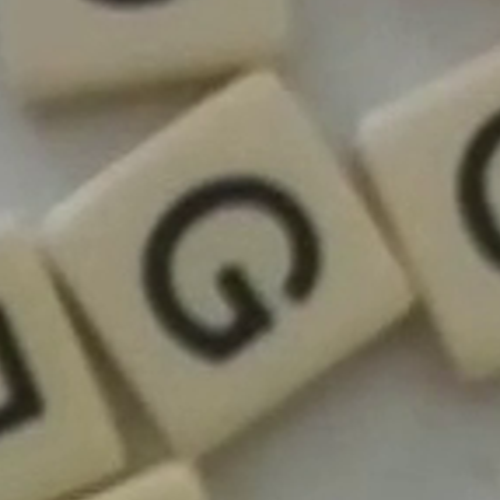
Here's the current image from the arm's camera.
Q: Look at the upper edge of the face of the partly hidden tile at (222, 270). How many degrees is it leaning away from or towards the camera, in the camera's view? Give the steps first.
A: Normal (right, down, forward): [0.03, -0.18, -0.98]
Result: Away by 10°.
